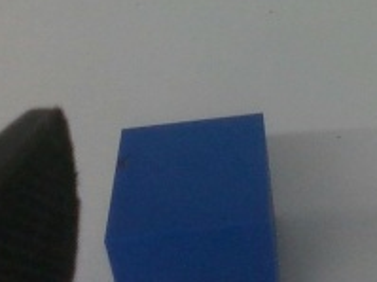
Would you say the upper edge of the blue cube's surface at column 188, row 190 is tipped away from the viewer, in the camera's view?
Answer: Yes.
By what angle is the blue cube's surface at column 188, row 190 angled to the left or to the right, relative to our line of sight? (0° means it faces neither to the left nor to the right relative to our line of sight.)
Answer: 11 deg to the left.
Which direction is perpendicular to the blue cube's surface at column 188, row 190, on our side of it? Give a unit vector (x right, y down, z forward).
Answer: x=-0.13, y=-0.74, z=-0.66
